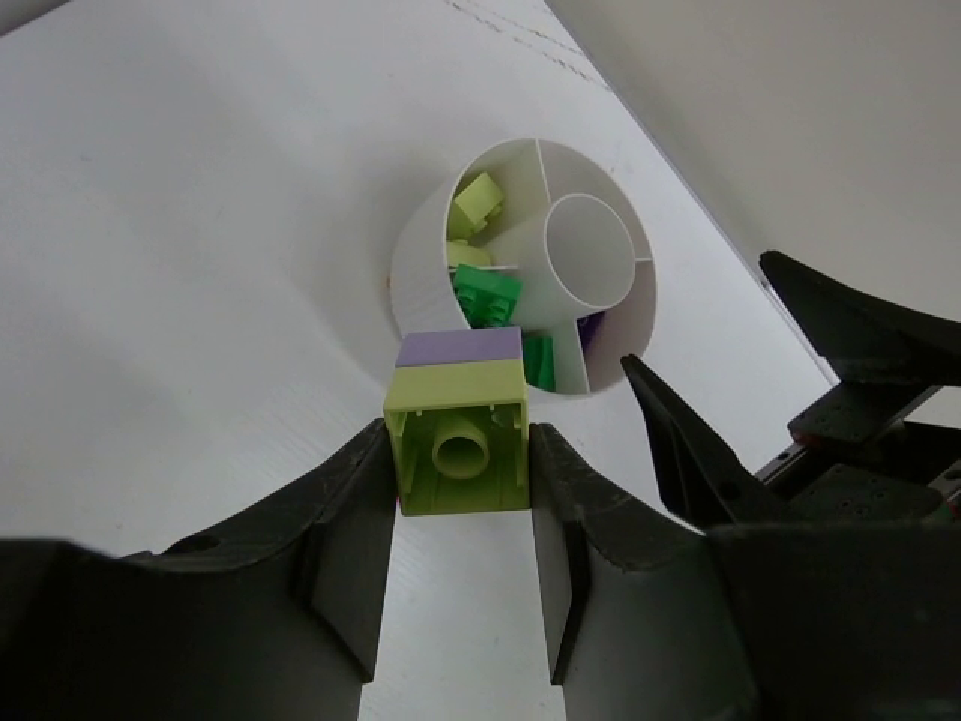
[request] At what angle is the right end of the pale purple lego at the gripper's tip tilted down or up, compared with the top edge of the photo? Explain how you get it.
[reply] Ends: right (521, 343); left (394, 351)
Result: 4° up
